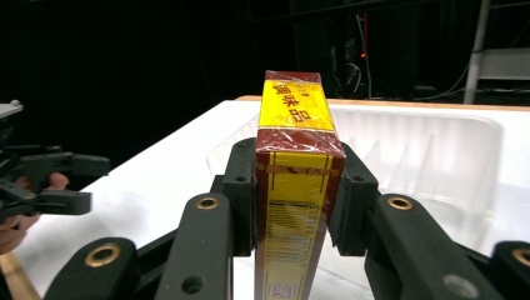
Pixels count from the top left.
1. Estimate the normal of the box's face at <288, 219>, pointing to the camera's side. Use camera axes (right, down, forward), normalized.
x=-0.02, y=0.53, z=-0.85
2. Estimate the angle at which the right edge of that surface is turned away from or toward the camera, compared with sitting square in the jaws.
Toward by 2°
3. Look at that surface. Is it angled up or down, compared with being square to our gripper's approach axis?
Down
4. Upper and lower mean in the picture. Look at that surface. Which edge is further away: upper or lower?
Lower
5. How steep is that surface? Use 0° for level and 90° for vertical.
88°
